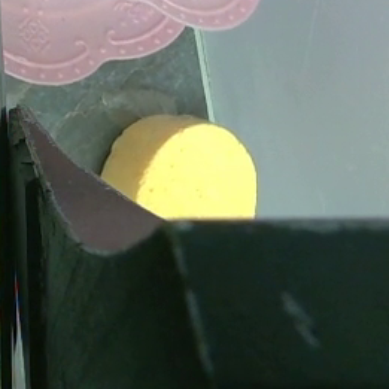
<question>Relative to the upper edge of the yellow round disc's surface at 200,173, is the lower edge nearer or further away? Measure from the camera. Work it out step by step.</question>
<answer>Normal (right, down, forward): x=0.70, y=0.20, z=-0.68
Result: Further away.</answer>
